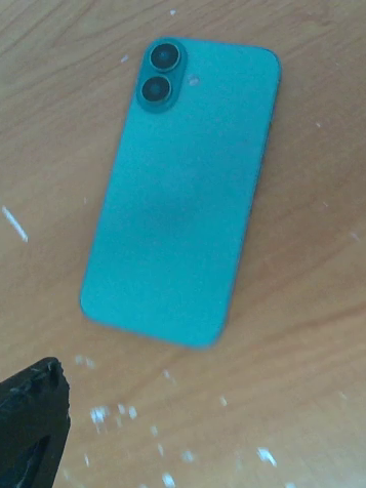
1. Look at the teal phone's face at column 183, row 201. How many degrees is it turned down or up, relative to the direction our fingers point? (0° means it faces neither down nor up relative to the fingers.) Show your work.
Normal (right, down, forward): (-0.24, -0.15, -0.96)
Fingers: (0.09, -0.46, 0.88)
Result: 36° up
